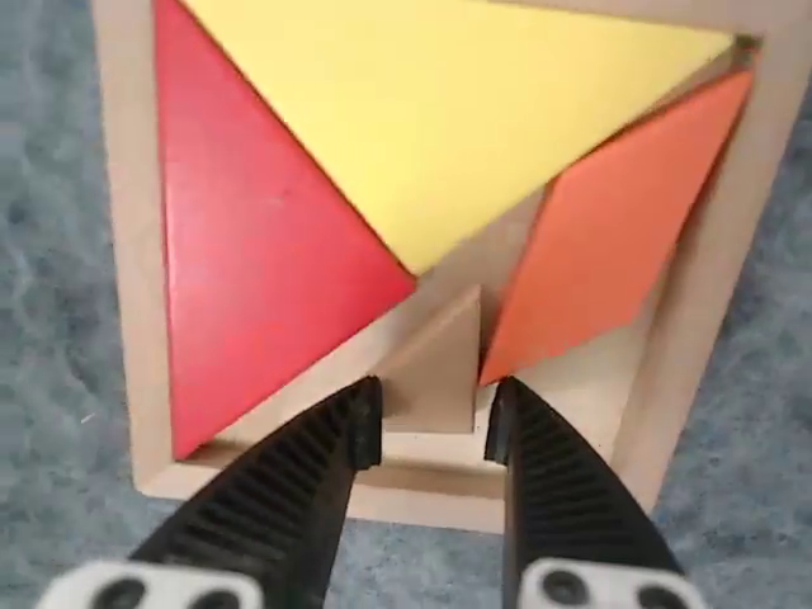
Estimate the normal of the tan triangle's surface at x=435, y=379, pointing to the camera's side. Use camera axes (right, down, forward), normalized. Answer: x=-0.10, y=0.38, z=-0.92
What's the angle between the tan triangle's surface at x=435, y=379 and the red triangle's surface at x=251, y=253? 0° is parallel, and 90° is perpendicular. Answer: 5 degrees
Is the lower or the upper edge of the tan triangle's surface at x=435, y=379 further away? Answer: the lower edge
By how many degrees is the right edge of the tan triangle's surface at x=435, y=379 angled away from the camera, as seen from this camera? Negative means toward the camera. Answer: -4
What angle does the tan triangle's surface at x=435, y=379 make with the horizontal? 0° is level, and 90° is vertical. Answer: 4 degrees
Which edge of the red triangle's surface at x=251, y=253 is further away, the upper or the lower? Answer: the lower edge
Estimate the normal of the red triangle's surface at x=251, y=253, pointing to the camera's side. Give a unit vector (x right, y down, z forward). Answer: x=-0.02, y=0.38, z=-0.92
